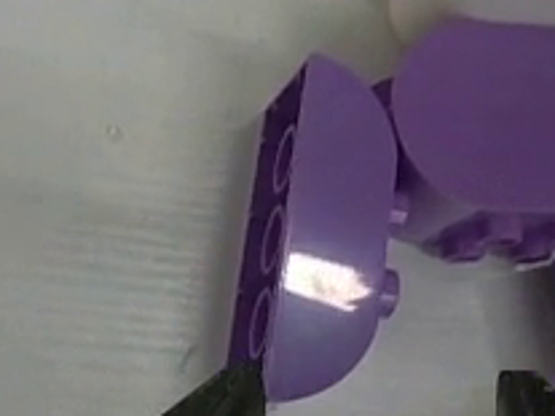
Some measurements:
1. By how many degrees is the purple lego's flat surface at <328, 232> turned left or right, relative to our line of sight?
right by 18 degrees
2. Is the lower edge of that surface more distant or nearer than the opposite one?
nearer
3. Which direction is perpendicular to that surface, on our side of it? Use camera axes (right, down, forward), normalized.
[0.25, -0.26, -0.93]
